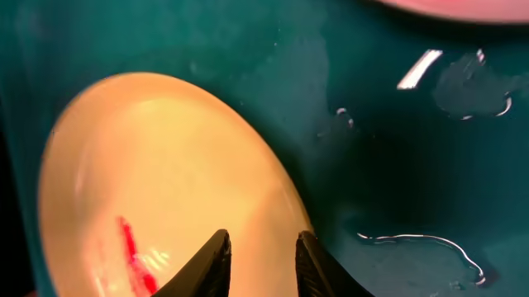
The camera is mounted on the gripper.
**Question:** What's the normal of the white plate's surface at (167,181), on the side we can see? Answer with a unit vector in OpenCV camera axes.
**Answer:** (-0.37, 0.10, -0.92)

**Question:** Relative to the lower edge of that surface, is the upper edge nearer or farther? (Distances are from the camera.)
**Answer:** Nearer

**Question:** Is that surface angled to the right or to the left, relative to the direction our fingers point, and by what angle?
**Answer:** 23 deg left

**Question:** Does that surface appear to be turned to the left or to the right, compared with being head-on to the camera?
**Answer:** Left

